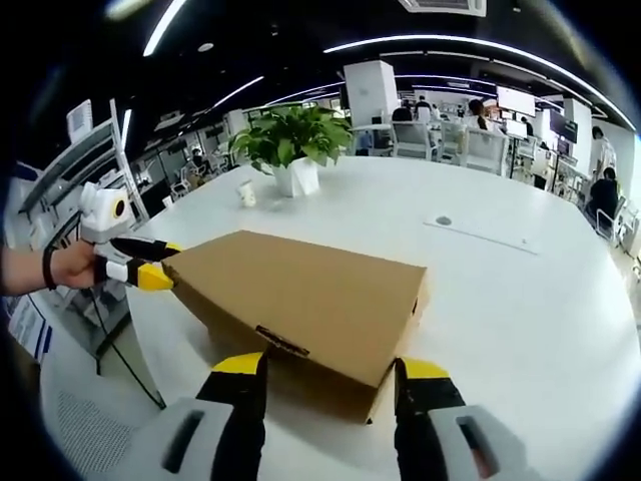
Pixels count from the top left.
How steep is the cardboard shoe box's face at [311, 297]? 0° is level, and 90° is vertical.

15°.

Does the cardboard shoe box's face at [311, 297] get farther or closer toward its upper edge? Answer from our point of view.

Farther.

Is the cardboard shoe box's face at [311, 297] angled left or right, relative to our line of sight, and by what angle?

Left by 6°.

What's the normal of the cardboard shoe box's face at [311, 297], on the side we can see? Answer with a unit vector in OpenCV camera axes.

(-0.03, -0.94, -0.34)

